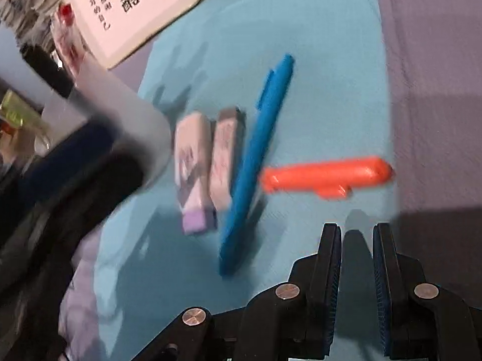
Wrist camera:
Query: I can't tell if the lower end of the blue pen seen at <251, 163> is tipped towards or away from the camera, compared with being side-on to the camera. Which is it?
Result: Towards the camera
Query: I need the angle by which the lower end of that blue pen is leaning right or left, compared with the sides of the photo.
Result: 16° left
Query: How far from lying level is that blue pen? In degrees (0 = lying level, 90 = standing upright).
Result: 0°
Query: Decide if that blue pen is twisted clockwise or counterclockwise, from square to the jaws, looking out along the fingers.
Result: Clockwise
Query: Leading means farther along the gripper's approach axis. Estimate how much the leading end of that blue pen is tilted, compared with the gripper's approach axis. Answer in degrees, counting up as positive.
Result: 54
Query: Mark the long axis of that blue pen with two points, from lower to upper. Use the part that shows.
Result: <223, 275> and <288, 54>
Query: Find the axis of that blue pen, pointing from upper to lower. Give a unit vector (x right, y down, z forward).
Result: x=-0.28, y=0.94, z=-0.17
